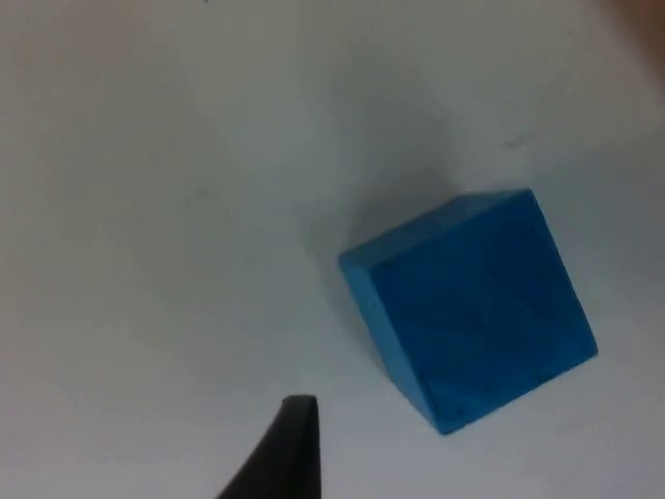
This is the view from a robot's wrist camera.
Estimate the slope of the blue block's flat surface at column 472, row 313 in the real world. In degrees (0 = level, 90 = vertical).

2 degrees

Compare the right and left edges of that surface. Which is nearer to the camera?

Left

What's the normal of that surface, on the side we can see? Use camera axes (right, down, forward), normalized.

(0.13, 0.02, -0.99)

